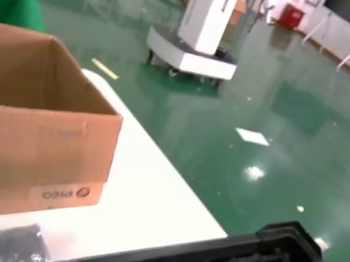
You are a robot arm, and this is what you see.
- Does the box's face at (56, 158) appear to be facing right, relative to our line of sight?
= Yes.
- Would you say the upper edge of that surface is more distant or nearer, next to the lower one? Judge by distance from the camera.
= Nearer.
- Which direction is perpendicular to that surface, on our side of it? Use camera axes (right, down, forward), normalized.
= x=0.47, y=0.57, z=-0.68
